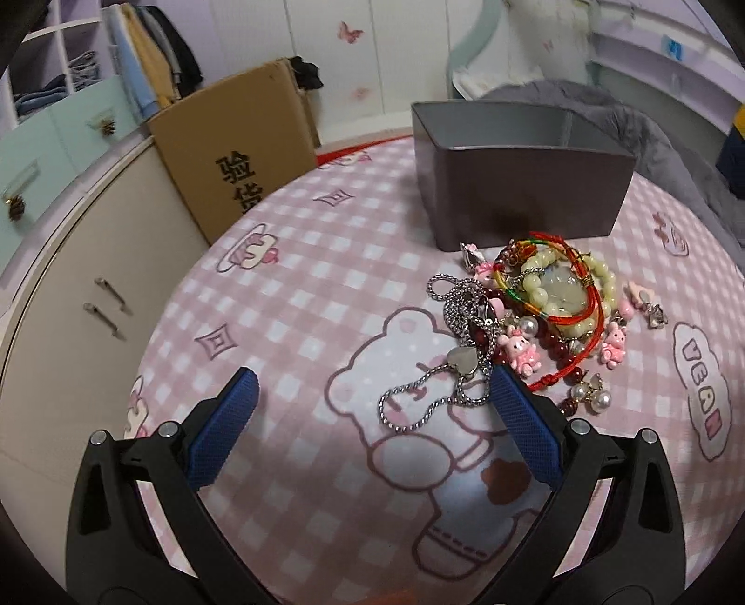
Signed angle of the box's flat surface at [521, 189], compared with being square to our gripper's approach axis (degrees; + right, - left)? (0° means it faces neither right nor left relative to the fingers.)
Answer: 3
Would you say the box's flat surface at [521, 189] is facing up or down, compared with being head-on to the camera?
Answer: down
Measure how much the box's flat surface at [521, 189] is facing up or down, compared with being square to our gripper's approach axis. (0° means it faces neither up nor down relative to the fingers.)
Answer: down by 35°
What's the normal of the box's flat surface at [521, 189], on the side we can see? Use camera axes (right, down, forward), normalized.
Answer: (0.03, 0.80, -0.60)
